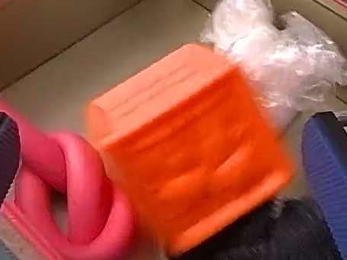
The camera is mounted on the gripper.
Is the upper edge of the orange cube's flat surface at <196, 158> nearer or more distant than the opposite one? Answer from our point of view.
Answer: Nearer
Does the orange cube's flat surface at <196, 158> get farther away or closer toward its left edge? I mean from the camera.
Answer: Closer
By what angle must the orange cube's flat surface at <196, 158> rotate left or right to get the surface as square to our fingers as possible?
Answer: Turn it 12° left
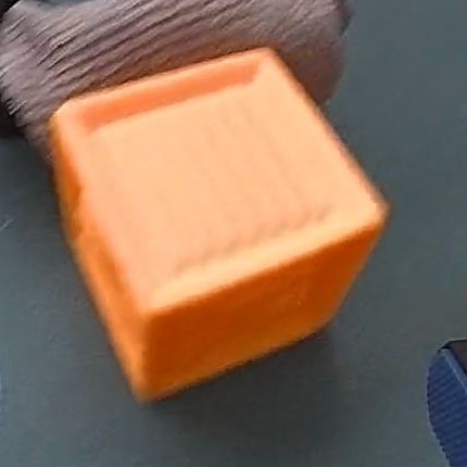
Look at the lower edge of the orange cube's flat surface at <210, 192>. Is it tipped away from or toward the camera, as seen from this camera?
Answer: Toward the camera
